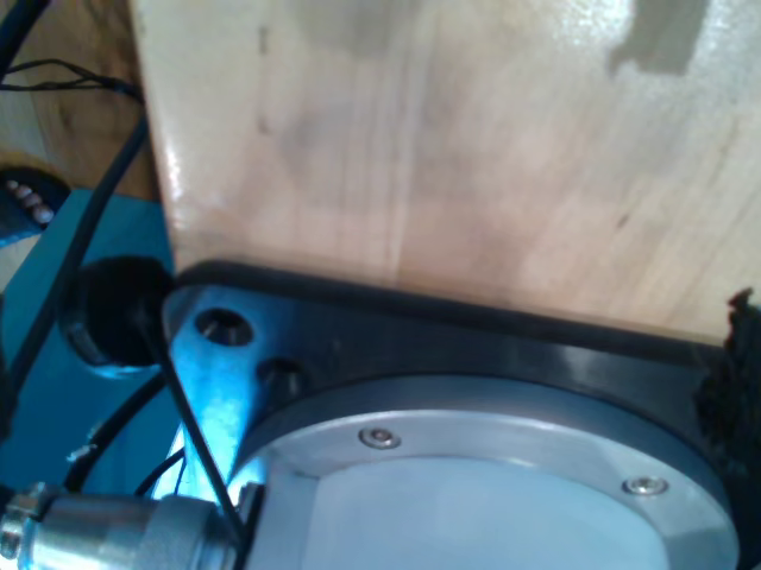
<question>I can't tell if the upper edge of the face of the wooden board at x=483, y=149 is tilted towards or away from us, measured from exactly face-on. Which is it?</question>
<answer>Towards us</answer>
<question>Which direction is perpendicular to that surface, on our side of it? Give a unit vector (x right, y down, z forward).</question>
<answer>[-0.12, 0.73, -0.68]</answer>
